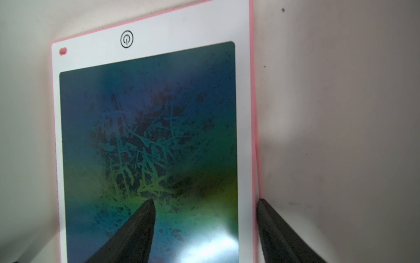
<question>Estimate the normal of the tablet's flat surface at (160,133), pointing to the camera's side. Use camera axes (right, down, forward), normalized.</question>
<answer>[-0.22, 0.08, -0.97]</answer>
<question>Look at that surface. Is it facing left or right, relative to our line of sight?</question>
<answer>Left</answer>
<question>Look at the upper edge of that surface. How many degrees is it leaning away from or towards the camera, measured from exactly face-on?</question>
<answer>Towards by 6 degrees</answer>
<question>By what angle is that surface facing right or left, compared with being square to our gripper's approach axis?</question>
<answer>Left by 15 degrees</answer>
